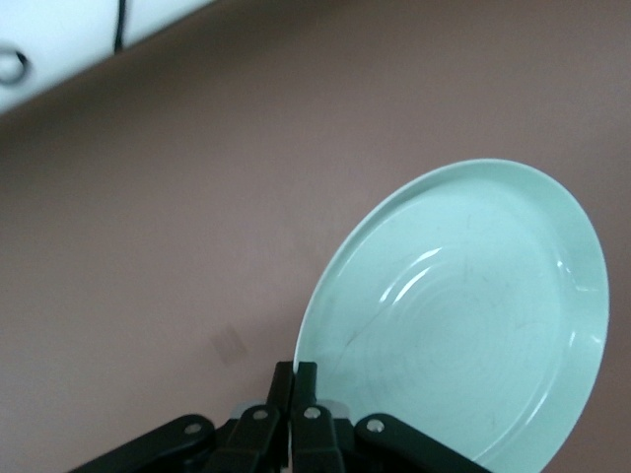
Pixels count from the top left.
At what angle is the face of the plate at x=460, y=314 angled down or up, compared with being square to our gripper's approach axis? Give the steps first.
Normal (right, down, forward): (0.26, 0.17, -0.95)
Fingers: (0.01, -0.08, 1.00)
Result: 6° down
